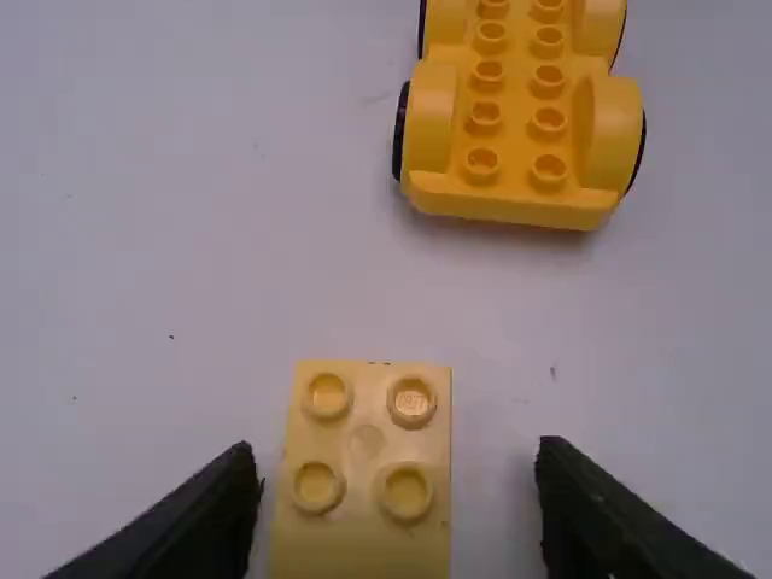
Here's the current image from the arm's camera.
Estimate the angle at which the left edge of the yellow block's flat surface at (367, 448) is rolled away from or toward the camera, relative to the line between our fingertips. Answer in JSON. {"direction": "away", "degrees": 4}
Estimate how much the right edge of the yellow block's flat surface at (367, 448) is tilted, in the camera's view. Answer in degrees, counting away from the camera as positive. -7
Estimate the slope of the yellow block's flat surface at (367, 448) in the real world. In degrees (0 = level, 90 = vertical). 6°.
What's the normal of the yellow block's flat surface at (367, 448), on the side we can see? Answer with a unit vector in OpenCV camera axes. (-0.09, -0.36, -0.93)
